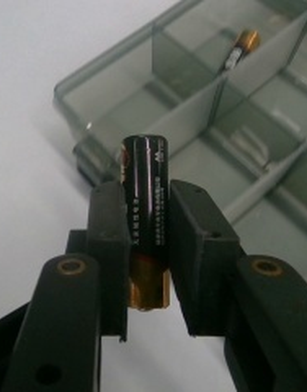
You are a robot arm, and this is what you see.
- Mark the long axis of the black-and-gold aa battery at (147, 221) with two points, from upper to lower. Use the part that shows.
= (143, 135) and (150, 309)
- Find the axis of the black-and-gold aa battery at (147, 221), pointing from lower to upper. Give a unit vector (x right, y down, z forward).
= x=-0.04, y=-0.99, z=0.10
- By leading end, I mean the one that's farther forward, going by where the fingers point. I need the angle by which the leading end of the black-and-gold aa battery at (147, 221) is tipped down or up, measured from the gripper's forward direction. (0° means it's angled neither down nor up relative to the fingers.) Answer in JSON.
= {"direction": "up", "degrees": 66}
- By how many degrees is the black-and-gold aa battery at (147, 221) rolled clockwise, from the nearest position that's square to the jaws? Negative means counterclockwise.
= -2
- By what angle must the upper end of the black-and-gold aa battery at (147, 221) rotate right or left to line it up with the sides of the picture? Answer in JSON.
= {"turn": "right", "degrees": 2}
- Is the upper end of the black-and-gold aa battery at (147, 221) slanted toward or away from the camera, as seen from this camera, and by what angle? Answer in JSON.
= {"direction": "away", "degrees": 2}
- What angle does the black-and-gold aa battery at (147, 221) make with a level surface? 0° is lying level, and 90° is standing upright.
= 17 degrees
